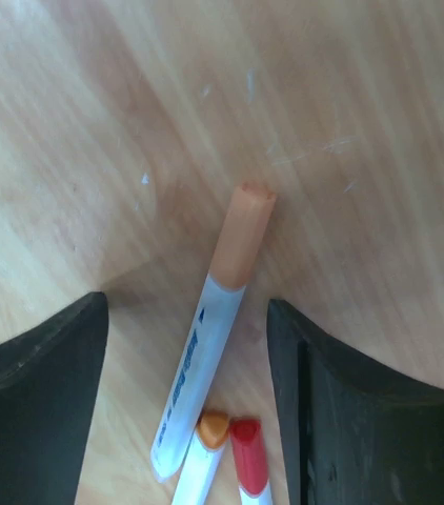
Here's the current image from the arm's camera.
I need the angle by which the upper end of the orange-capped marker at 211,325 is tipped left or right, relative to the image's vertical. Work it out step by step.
Ends: upper 260,184; lower 158,480
Result: 19 degrees right
